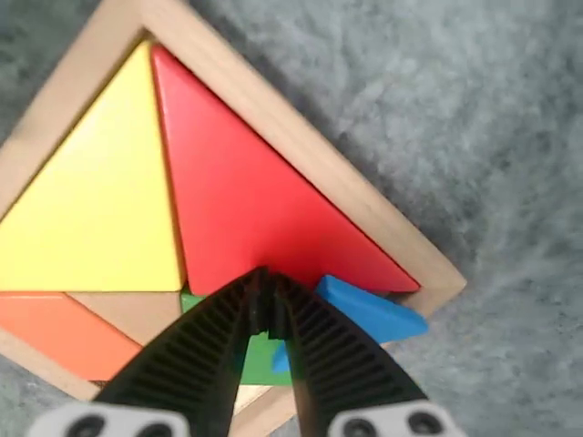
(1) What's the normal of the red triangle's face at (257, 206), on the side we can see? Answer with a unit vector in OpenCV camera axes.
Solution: x=-0.01, y=0.42, z=-0.91
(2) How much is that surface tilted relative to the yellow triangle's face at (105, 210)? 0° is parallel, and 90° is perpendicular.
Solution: 1 degree
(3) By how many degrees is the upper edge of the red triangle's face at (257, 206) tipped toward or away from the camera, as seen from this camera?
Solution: toward the camera by 23 degrees
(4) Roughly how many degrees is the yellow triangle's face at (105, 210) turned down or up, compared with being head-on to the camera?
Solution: down by 25 degrees
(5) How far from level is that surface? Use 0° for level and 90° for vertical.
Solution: 2 degrees
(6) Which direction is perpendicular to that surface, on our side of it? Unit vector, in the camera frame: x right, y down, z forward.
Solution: x=-0.02, y=0.40, z=-0.91
